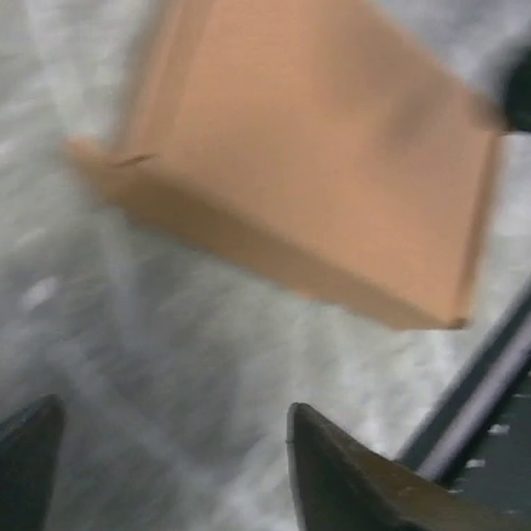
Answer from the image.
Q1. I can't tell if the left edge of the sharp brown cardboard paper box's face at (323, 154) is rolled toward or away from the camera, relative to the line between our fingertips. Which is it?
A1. Toward

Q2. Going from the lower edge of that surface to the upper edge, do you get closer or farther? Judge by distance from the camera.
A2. Farther

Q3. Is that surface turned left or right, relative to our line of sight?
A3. Right

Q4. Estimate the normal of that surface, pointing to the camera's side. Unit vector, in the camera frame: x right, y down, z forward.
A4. (0.61, -0.12, -0.79)

